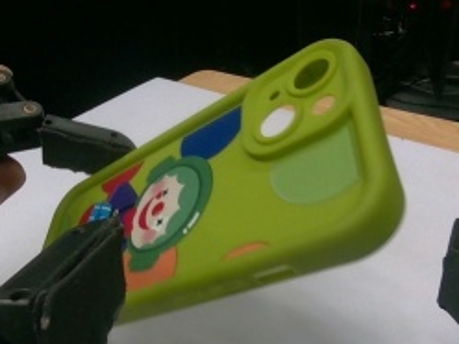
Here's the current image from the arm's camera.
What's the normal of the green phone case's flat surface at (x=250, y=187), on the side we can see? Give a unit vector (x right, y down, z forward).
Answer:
[-0.61, -0.54, -0.58]
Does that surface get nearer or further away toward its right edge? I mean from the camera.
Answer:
nearer
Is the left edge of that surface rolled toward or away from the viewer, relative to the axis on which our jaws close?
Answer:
away
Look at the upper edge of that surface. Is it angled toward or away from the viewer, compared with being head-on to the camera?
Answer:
away
